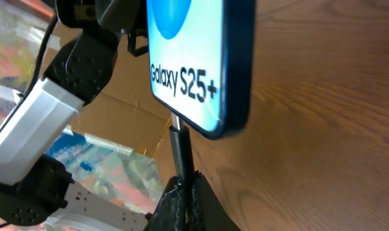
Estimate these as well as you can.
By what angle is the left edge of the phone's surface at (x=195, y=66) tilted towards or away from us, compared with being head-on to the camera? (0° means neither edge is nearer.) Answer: Away by 62 deg
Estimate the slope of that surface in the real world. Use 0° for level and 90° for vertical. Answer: 30 deg
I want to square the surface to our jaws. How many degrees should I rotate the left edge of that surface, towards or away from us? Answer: Turn it towards us by 65 deg
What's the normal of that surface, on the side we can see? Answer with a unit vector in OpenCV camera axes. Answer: [-0.88, 0.14, -0.45]
